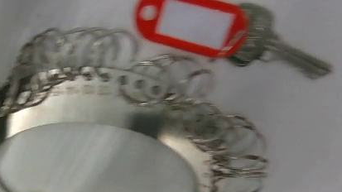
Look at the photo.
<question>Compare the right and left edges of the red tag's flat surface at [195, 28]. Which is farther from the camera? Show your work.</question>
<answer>Normal (right, down, forward): x=0.16, y=0.06, z=-0.99
Result: Right.</answer>
